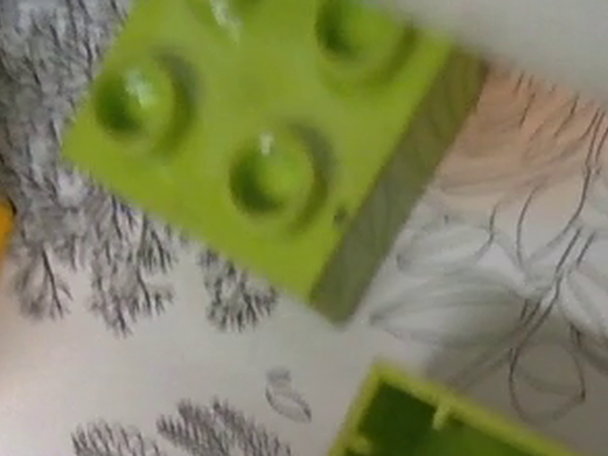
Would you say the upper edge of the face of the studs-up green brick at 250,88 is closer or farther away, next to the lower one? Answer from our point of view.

farther away

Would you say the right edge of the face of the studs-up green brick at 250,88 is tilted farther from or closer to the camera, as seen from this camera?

closer

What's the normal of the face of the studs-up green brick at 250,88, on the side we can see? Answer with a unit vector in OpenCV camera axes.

[-0.22, -0.22, -0.95]

